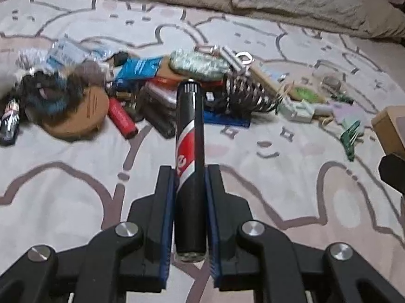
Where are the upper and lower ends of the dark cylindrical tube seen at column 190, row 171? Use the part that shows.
column 189, row 80 and column 190, row 261

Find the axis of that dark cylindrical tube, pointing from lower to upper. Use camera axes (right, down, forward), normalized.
(-0.03, -0.90, 0.44)

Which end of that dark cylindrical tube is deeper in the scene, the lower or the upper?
upper

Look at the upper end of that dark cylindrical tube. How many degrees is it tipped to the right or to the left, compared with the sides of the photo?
0 degrees

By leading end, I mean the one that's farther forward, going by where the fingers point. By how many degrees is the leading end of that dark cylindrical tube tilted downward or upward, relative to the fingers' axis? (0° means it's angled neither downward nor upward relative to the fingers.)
39 degrees up

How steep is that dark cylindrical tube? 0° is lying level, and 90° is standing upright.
20 degrees

